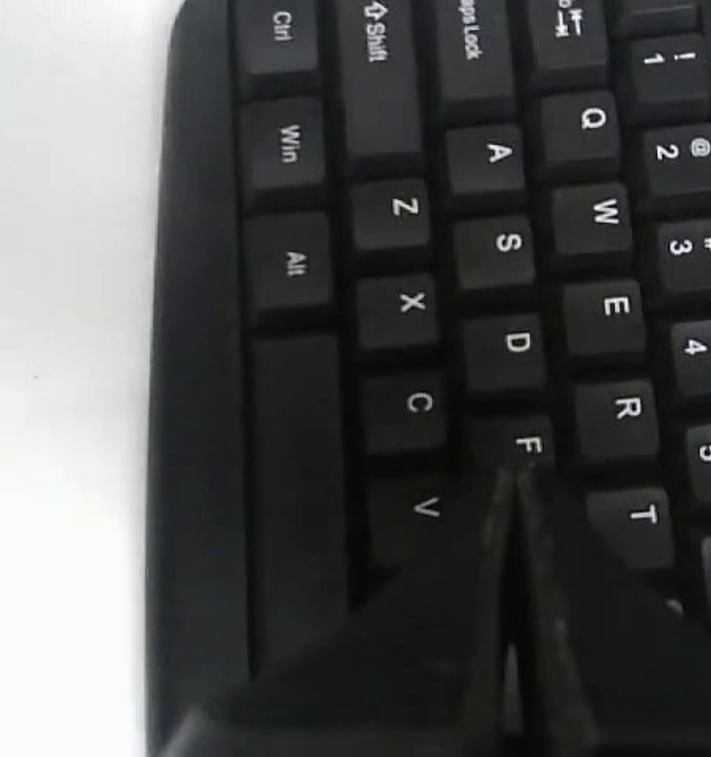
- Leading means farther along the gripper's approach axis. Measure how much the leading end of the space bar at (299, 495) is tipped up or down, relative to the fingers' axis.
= up by 59°
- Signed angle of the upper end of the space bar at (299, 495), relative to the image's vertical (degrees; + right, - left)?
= -1
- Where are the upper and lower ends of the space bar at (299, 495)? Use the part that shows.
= (297, 336) and (301, 667)
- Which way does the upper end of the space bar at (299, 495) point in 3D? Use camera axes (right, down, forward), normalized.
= [-0.03, -0.99, 0.15]
